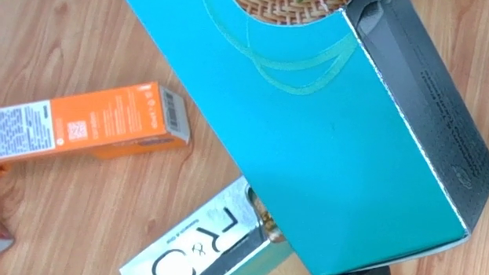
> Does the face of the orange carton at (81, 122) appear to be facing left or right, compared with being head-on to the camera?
Left.
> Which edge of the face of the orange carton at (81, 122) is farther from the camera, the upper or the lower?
Upper.
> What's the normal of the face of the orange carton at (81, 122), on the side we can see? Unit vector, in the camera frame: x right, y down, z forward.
[-0.37, -0.23, -0.90]
